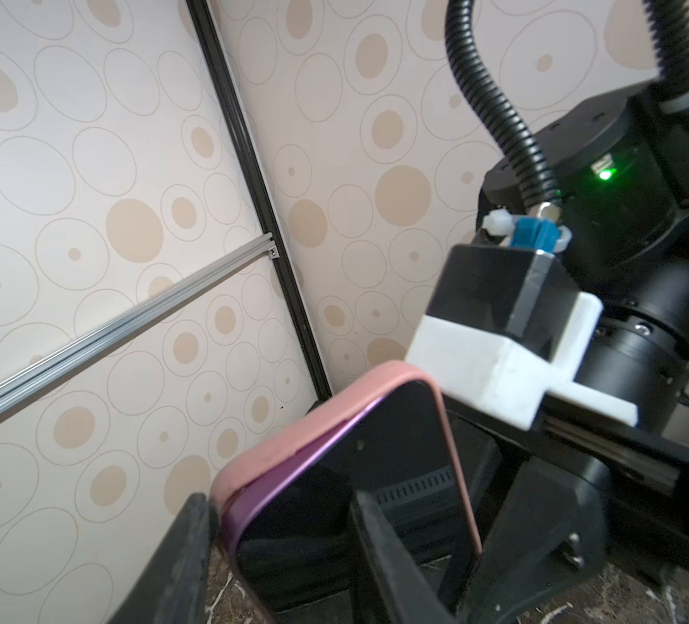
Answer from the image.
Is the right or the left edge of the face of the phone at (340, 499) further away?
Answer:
right
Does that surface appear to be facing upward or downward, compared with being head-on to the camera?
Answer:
down
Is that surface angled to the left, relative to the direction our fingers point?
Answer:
no
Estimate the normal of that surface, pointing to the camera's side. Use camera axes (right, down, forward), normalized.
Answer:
(0.59, 0.20, -0.79)
